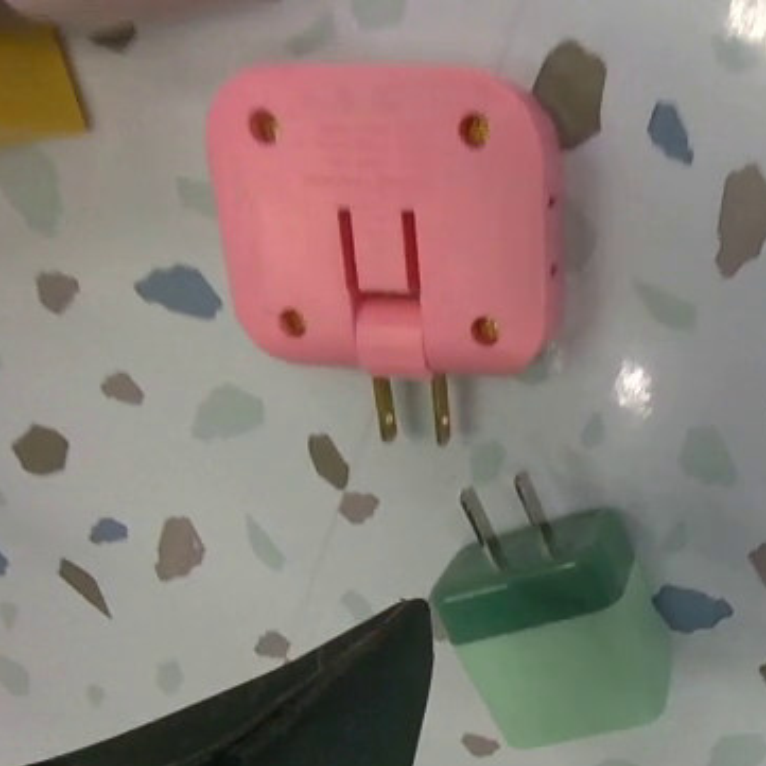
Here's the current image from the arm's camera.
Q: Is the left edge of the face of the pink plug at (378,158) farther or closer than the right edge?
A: Farther
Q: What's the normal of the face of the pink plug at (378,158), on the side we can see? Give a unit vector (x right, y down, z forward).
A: (-0.40, 0.26, -0.88)
